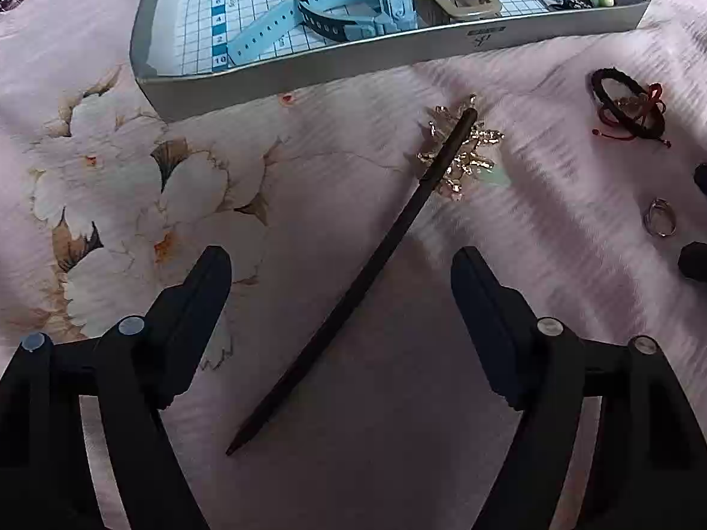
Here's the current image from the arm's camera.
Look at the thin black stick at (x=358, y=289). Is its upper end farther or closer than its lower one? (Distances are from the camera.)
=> farther
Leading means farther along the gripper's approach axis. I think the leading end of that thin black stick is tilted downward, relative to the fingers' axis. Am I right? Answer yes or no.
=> no
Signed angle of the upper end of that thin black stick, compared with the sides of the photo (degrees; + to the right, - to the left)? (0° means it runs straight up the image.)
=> 36
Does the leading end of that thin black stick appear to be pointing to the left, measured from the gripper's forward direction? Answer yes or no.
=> no
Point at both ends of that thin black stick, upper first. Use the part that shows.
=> (x=473, y=108) and (x=226, y=454)
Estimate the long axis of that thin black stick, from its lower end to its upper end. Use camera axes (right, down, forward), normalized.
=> (0.57, -0.80, 0.18)
